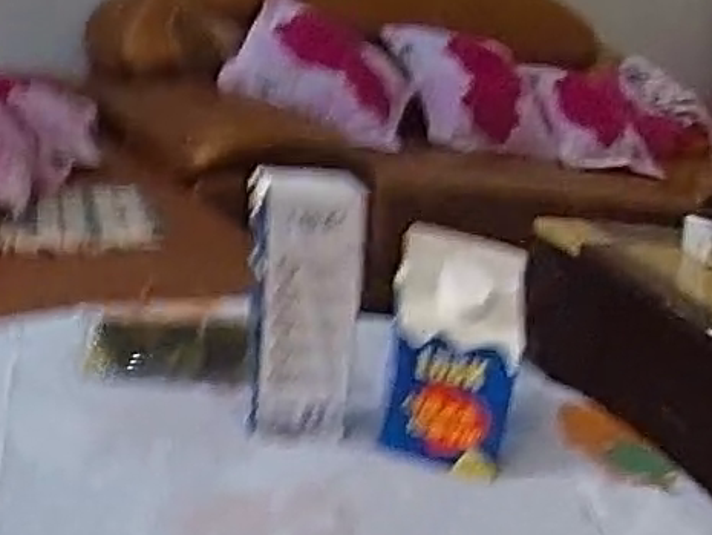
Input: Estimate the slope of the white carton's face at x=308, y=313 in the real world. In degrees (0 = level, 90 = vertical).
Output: 89°.
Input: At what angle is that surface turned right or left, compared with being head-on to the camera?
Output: 13° right.
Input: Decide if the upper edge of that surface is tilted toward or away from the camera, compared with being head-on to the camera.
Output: Toward.
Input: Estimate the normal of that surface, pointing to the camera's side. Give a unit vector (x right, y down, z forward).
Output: x=0.26, y=0.29, z=-0.92
